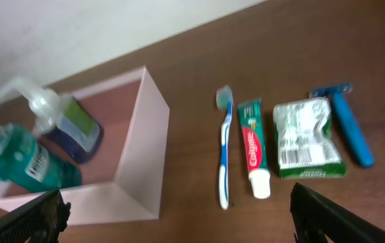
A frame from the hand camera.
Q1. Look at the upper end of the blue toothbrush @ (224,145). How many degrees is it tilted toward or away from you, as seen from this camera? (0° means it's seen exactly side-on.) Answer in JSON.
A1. {"direction": "away", "degrees": 39}

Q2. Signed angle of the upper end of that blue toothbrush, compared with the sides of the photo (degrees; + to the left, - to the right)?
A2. -2

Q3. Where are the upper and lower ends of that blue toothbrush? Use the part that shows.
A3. (227,85) and (222,209)

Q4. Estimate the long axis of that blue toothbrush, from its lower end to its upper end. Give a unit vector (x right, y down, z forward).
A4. x=0.13, y=-0.74, z=0.66

